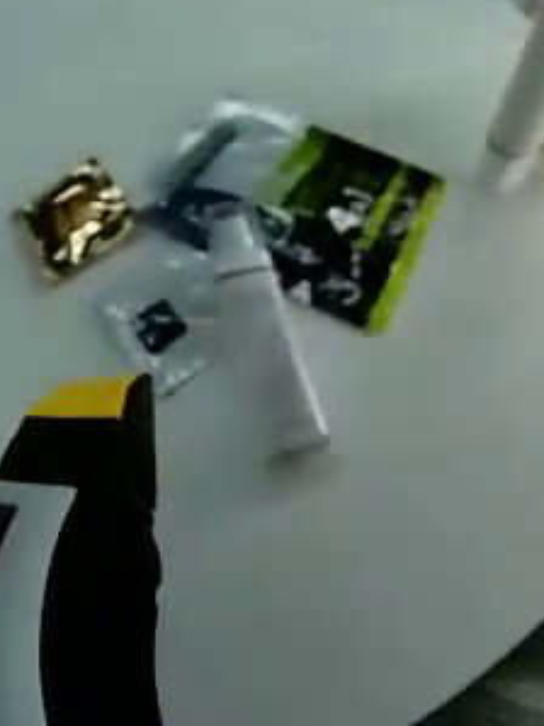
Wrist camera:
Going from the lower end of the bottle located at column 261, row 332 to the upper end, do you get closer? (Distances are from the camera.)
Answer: No
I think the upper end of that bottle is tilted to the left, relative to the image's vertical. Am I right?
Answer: Yes
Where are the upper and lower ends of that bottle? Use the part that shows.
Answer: column 225, row 210 and column 304, row 452
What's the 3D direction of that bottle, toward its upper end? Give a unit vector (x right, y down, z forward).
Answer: [-0.29, -0.89, 0.36]
